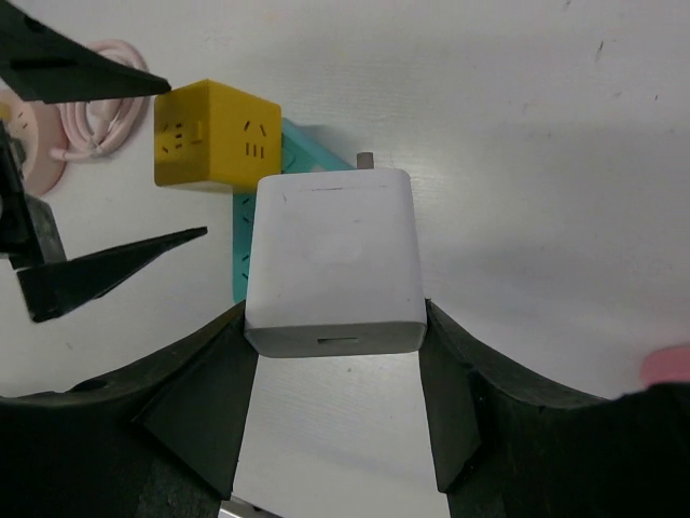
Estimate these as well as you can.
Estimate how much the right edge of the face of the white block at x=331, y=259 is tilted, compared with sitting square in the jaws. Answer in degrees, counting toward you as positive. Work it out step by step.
Normal (right, down, forward): (-0.08, -0.42, -0.91)
Line between the fingertips: (1.00, 0.00, -0.03)
Result: 3
